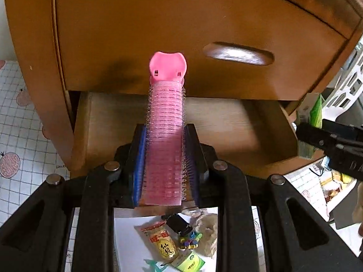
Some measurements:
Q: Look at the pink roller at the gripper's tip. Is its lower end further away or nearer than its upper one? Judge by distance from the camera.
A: nearer
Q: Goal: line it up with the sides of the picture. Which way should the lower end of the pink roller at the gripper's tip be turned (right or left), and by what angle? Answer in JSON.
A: {"turn": "right", "degrees": 1}
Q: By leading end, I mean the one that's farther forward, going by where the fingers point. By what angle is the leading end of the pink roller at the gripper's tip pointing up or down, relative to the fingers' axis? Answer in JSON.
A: {"direction": "up", "degrees": 49}
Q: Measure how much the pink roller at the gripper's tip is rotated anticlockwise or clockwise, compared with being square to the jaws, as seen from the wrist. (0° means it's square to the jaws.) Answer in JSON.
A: {"direction": "clockwise", "degrees": 2}
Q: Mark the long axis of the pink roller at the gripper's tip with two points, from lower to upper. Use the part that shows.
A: (163, 205) and (167, 52)
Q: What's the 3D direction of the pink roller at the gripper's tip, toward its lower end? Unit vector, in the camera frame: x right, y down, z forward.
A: (0.00, 0.99, -0.15)
